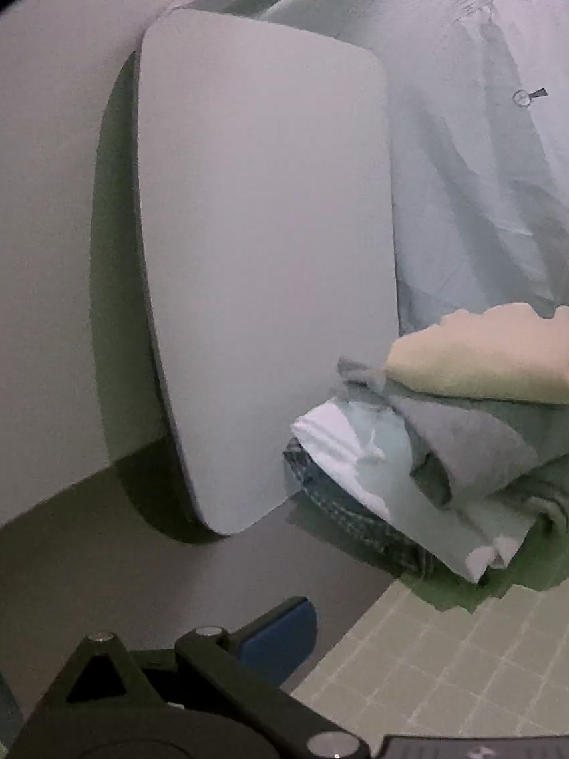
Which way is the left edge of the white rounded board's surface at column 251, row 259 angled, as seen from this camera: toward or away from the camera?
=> toward
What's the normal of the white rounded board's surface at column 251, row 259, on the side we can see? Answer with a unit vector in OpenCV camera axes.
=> x=0.65, y=0.06, z=-0.75
